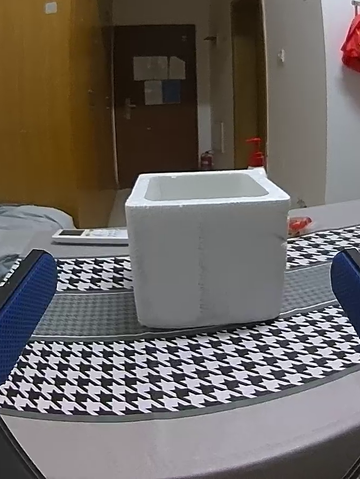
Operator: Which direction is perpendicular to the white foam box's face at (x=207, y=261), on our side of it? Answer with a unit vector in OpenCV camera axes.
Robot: [0.04, 0.38, -0.92]
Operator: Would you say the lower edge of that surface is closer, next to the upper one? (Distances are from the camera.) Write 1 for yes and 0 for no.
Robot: 0
